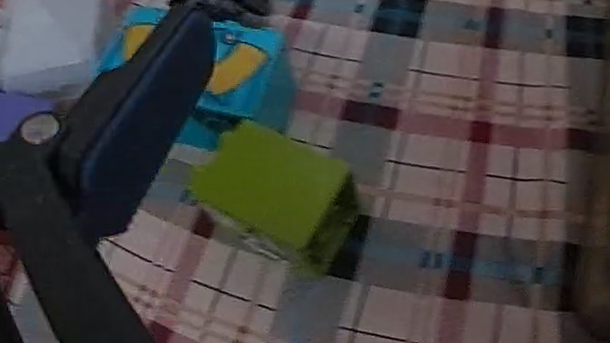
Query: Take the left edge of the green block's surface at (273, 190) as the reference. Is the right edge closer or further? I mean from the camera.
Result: Closer
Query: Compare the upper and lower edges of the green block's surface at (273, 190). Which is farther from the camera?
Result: Upper
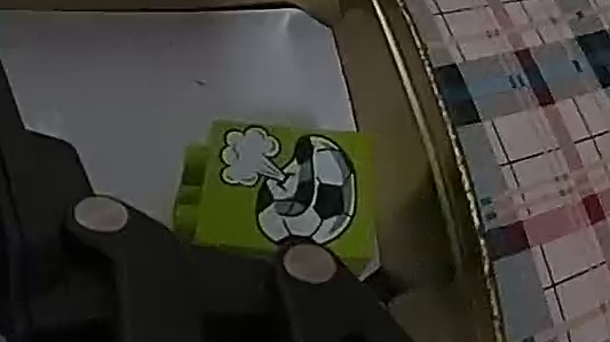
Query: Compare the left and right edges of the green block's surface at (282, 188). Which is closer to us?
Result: Left
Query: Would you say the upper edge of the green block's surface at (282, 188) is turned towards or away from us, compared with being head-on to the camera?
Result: Away
